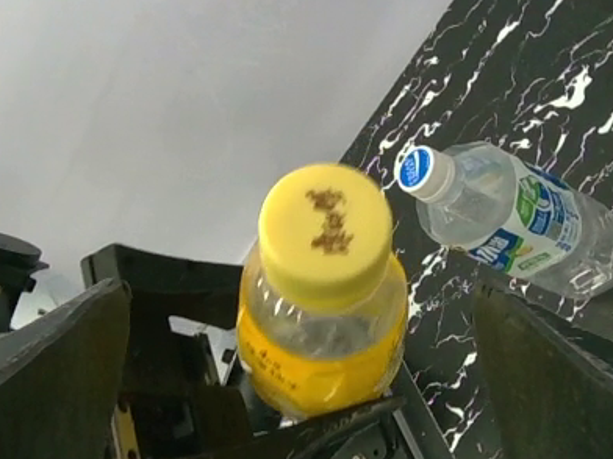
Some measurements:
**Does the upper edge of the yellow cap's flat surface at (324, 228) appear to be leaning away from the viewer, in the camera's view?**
Yes

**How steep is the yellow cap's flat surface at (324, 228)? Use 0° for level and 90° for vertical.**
47 deg

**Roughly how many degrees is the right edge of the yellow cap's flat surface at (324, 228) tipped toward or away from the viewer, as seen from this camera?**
Toward the viewer by 5 deg

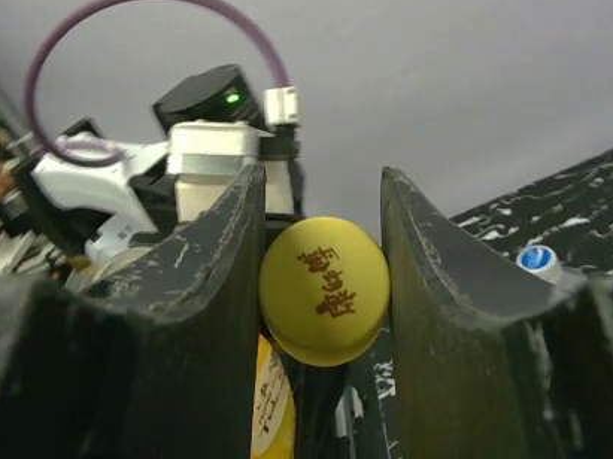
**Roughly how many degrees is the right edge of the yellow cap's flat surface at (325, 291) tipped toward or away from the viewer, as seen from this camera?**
0 deg

